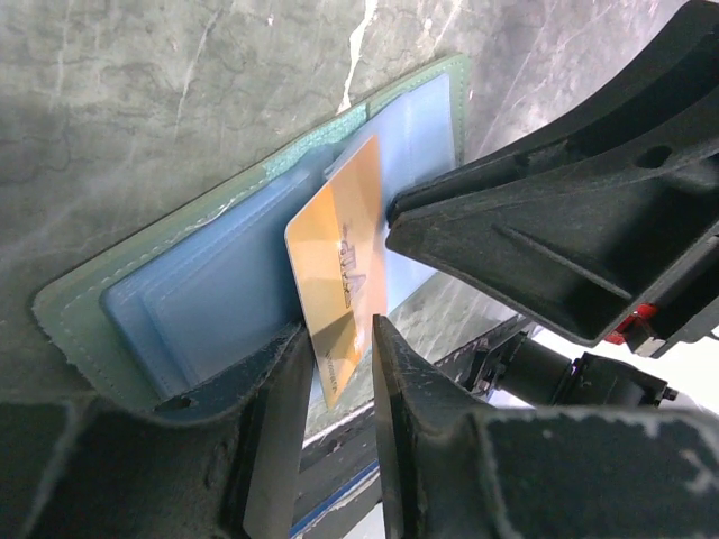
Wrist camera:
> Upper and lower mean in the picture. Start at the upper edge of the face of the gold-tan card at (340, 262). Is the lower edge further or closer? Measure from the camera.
Further
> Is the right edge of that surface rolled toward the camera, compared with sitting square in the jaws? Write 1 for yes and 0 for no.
0
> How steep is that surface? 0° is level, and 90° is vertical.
10°
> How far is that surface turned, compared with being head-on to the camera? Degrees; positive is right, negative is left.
61
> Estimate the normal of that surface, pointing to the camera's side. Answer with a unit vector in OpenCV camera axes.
(0.86, 0.27, -0.43)
